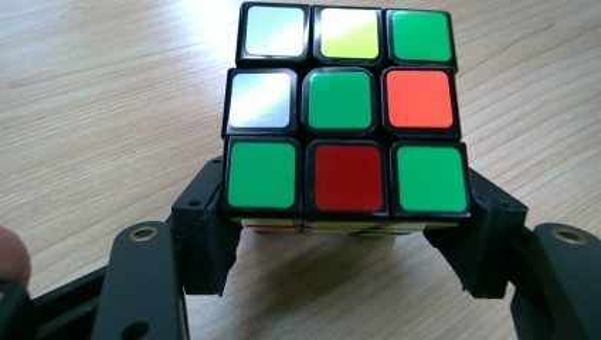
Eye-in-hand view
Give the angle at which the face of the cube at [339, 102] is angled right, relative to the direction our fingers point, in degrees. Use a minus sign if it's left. 1
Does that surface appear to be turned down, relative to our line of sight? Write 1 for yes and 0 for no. 0
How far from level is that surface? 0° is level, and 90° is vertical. 21 degrees
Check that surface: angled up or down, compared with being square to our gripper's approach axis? up
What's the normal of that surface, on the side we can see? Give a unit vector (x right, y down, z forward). [0.01, -0.18, -0.98]
